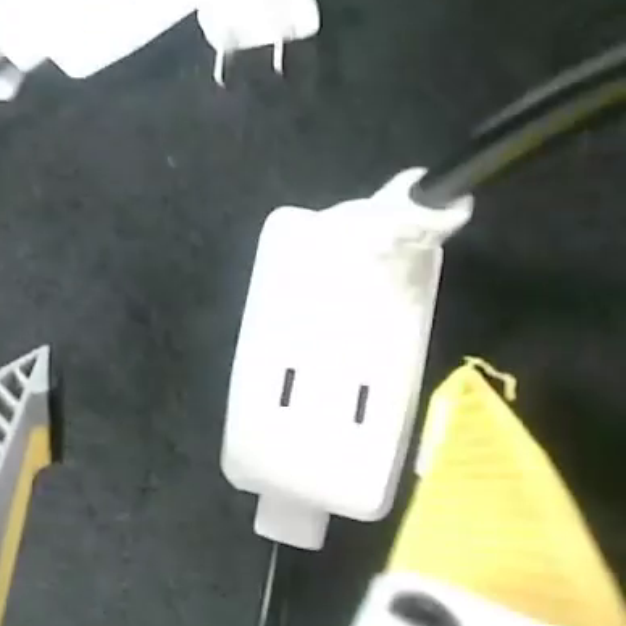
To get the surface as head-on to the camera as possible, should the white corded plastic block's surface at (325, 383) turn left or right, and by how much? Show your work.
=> Normal (right, down, forward): x=-0.13, y=-0.09, z=-0.99
Result: Turn it right by 7°.
